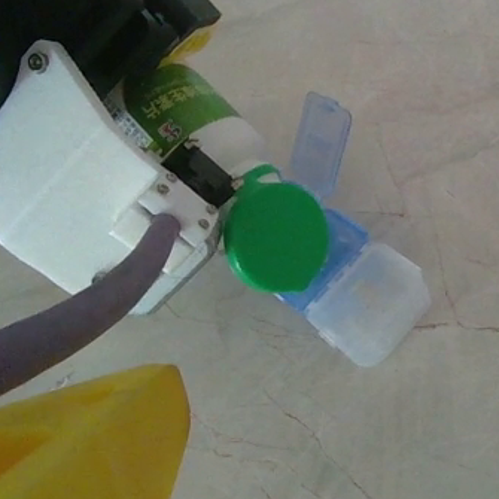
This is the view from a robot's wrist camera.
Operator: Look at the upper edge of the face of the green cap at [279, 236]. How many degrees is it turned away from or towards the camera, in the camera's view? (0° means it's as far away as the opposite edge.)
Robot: towards the camera by 5°
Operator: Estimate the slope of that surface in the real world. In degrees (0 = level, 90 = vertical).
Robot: 52°
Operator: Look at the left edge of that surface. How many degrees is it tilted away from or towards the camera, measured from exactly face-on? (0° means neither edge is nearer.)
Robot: towards the camera by 12°
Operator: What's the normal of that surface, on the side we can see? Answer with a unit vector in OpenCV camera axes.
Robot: x=0.16, y=0.11, z=-0.98
